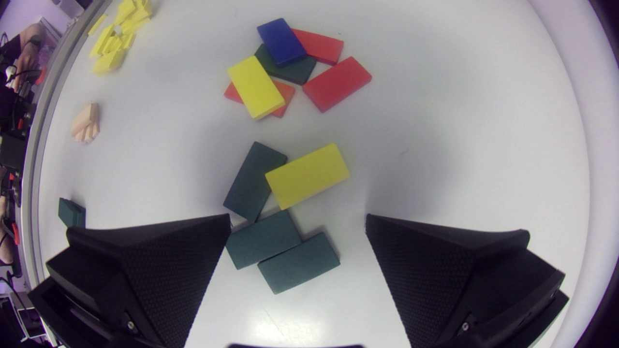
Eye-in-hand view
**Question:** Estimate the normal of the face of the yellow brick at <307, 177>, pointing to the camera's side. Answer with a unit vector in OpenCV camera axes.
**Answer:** (0.11, -0.09, -0.99)

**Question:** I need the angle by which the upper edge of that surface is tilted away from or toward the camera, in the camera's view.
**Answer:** Away from the camera by 4 degrees

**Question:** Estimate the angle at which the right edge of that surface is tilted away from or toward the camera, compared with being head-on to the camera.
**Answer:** Away from the camera by 6 degrees

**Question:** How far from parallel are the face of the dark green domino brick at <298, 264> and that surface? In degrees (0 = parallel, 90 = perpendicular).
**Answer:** 7 degrees

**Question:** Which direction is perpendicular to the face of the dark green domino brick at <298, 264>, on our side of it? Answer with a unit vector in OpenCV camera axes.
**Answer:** (-0.01, -0.12, -0.99)

